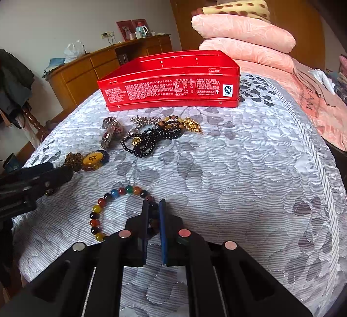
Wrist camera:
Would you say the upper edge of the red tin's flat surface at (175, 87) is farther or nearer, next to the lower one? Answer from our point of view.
Nearer
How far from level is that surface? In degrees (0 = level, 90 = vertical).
90°
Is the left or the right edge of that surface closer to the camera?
The right edge
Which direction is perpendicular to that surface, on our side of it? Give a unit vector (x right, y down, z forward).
x=-0.17, y=0.73, z=-0.66
